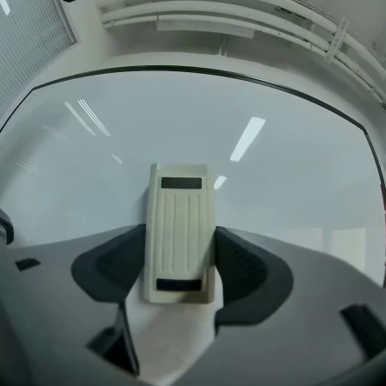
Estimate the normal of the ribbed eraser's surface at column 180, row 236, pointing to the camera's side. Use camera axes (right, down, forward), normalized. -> [0.10, -0.10, -0.99]
